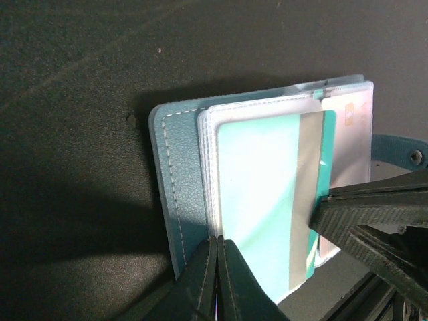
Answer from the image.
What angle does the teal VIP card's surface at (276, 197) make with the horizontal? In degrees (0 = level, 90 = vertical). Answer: 14°
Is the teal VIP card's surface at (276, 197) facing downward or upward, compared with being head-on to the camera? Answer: downward
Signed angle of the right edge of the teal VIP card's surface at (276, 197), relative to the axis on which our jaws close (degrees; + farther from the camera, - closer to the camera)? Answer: 30
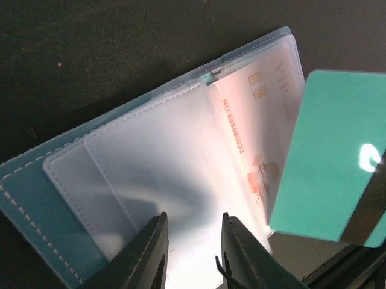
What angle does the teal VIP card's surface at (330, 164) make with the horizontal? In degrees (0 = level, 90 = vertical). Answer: 49°
